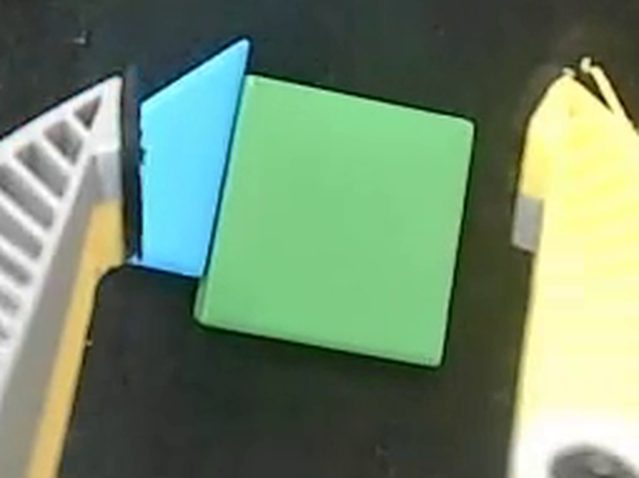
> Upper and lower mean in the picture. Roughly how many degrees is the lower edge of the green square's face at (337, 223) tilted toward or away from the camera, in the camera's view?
Away from the camera by 4 degrees.
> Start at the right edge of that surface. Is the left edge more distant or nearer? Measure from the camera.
Nearer.
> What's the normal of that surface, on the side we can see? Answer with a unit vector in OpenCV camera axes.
x=0.25, y=0.08, z=-0.96
